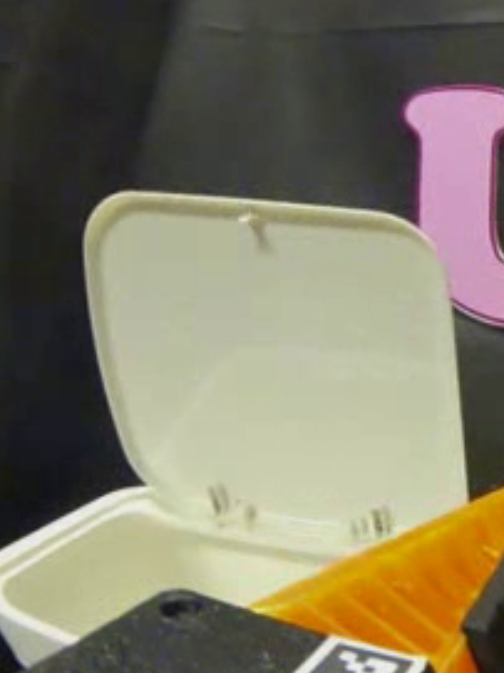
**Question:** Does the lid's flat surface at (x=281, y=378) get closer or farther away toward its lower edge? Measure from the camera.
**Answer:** Farther away.

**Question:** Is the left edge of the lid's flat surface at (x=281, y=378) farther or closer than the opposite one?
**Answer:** Farther.

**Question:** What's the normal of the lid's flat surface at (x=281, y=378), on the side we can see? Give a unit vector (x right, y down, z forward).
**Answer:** x=-0.39, y=0.30, z=-0.87

